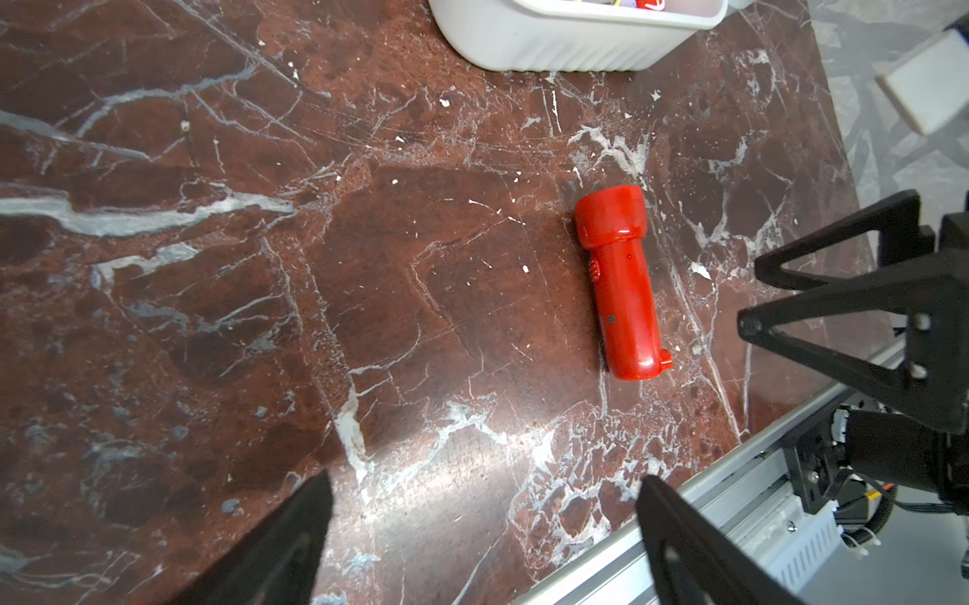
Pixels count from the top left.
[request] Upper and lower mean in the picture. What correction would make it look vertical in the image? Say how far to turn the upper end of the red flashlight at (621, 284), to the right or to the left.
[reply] Turn it 9 degrees right
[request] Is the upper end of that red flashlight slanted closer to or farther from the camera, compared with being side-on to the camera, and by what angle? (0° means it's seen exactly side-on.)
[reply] 4 degrees closer
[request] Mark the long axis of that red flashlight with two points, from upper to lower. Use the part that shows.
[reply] (607, 188) and (636, 380)
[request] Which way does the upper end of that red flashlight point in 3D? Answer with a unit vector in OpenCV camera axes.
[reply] x=-0.18, y=-0.98, z=-0.05
